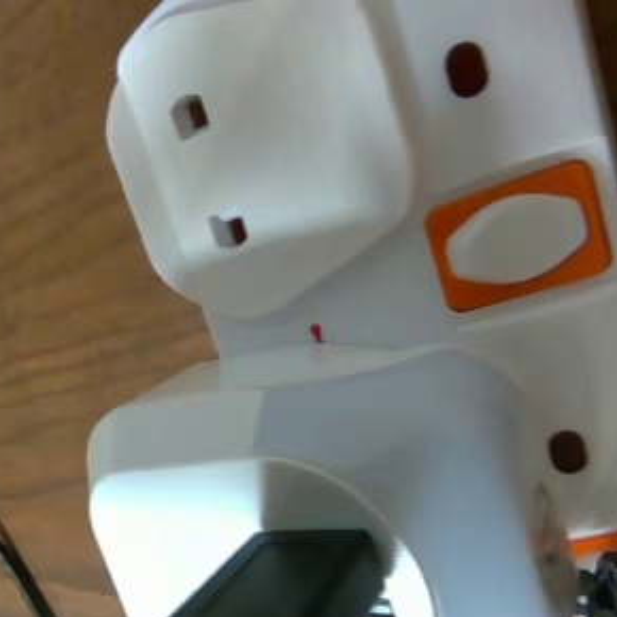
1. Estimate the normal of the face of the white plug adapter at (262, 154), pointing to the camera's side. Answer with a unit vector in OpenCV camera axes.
x=-0.45, y=0.26, z=-0.86
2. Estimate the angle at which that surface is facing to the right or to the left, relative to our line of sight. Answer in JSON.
{"direction": "left", "degrees": 30}
